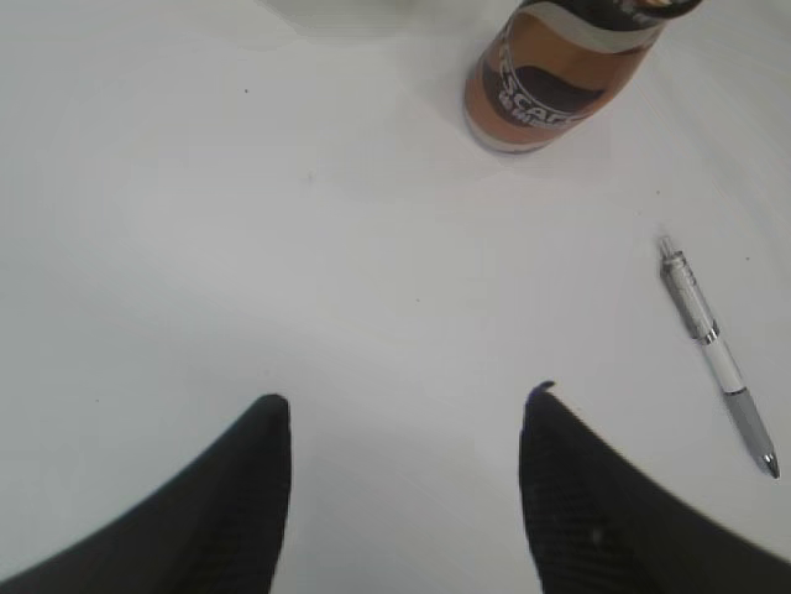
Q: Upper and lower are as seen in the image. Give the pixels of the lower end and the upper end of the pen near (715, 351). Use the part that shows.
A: (776, 478) and (661, 238)
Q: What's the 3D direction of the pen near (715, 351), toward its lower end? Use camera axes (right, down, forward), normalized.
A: [0.45, 0.89, 0.08]
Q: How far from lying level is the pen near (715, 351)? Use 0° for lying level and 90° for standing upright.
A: 2°
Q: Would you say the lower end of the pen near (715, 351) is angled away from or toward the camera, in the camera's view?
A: Away from the camera
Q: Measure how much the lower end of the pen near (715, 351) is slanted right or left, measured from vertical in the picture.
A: 26° right
